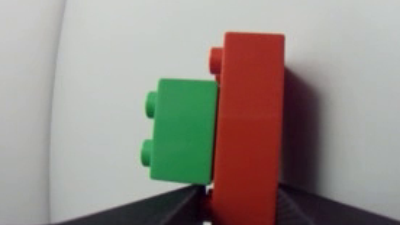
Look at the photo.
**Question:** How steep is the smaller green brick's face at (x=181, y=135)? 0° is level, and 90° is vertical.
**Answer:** 42°

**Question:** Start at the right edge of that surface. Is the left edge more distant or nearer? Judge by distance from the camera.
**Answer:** More distant

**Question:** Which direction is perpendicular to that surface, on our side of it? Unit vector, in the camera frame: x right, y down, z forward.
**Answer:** [-0.25, -0.12, -0.96]

